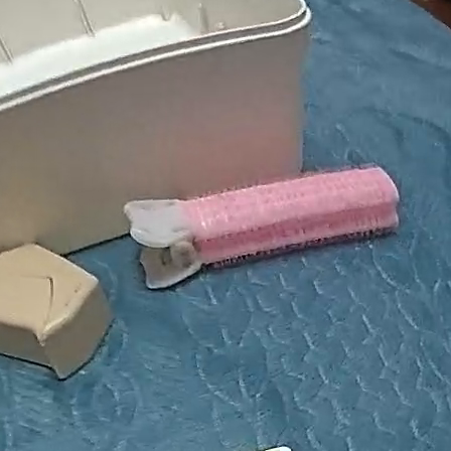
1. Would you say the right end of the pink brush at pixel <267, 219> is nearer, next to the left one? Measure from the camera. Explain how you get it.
Ends: right <399, 197>; left <136, 249>
Axis, left to right (right, down, forward): [0.96, -0.24, 0.14]
Result: No
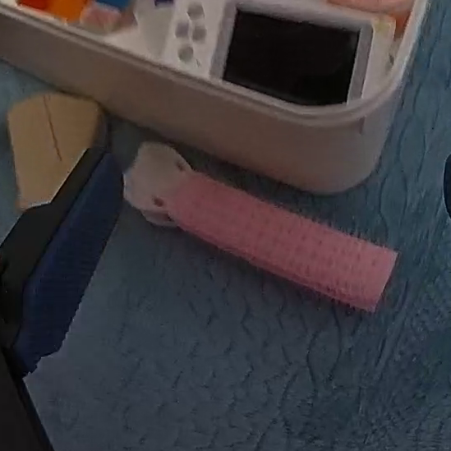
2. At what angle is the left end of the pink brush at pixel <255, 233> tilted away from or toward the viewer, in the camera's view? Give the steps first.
Ends: left <129, 167>; right <385, 288>
Axis, right to left (right, down, forward): [-0.85, -0.43, 0.29]
Result: Away by 15°
